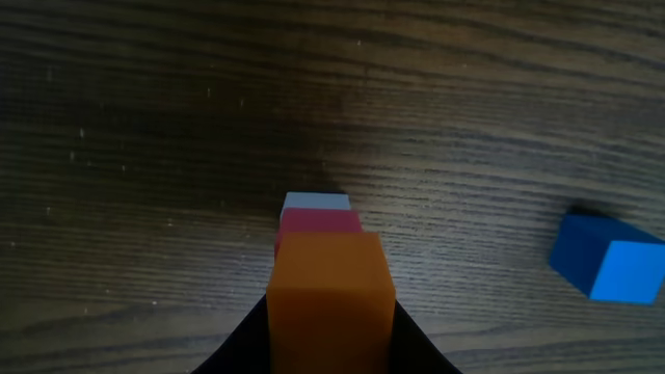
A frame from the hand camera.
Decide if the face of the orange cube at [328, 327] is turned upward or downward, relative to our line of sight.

Down

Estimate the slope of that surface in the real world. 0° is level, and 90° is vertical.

3°

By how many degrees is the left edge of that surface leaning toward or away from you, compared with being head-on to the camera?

1° toward

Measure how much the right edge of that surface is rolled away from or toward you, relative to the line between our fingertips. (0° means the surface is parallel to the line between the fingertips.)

4° away

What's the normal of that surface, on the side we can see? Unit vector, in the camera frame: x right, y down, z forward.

(0.02, 0.24, -0.97)

